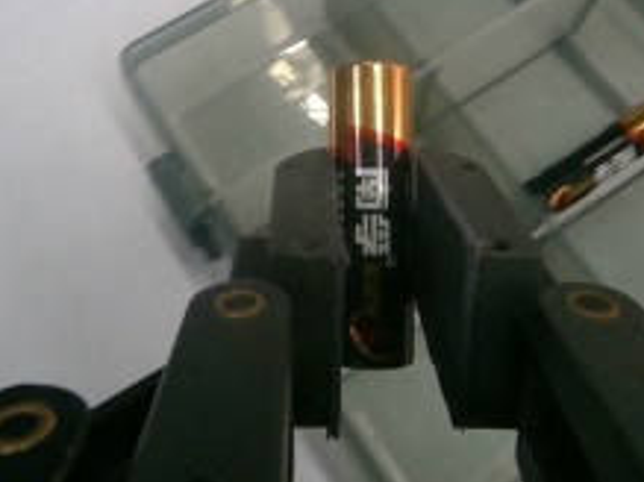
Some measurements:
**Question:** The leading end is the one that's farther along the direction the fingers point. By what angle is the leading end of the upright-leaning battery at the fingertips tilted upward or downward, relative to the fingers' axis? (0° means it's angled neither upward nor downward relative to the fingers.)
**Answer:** 66 degrees up.

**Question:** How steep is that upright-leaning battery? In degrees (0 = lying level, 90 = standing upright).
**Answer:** 12 degrees.

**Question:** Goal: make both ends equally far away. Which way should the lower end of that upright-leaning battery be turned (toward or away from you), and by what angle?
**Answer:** Turn it 3 degrees away from me.

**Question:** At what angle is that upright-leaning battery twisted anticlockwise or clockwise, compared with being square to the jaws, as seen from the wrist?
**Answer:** 2 degrees anticlockwise.

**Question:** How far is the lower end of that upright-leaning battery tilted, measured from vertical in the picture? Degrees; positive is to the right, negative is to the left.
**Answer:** 2

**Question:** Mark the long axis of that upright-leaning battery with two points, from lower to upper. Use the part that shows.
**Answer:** (x=383, y=365) and (x=371, y=62)

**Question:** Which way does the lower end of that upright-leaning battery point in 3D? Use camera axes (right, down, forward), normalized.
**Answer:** [0.03, 1.00, -0.01]

